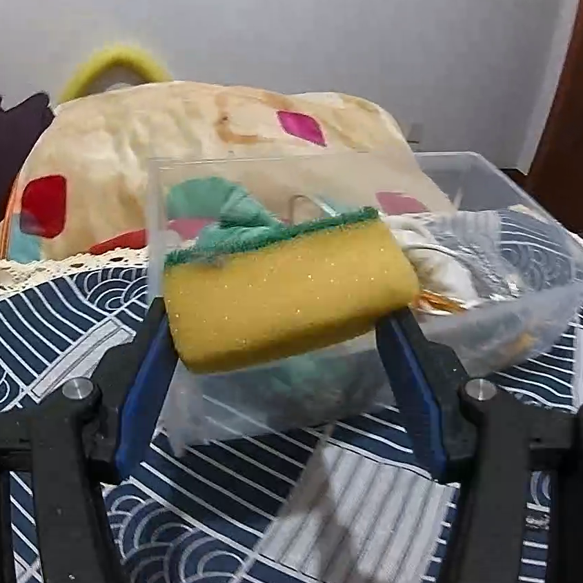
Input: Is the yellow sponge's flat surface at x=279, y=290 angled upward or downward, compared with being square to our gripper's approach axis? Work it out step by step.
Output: Normal (right, down, forward): (-0.02, -0.20, -0.98)
Fingers: (-0.03, -0.46, 0.89)
Result: Up
